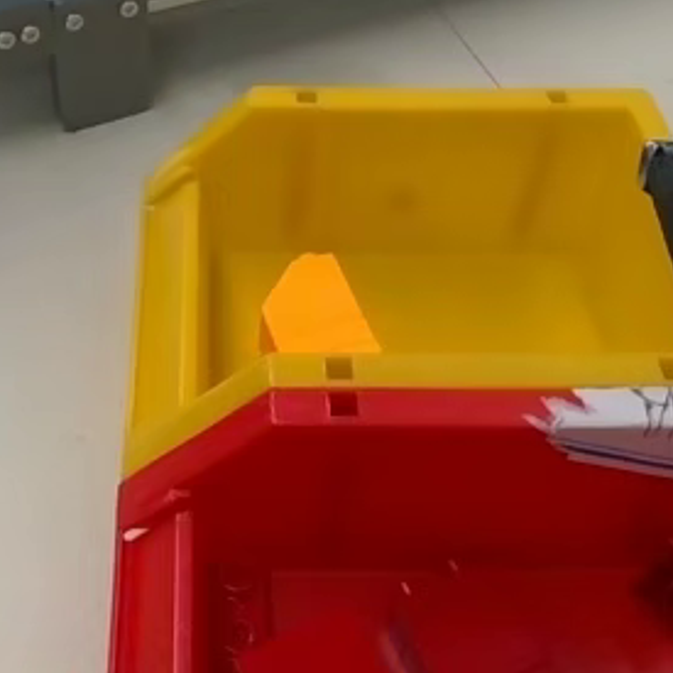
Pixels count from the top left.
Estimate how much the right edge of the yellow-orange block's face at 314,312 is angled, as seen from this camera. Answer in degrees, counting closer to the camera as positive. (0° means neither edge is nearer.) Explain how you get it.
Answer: Normal (right, down, forward): [0.14, -0.59, -0.79]
Result: -9
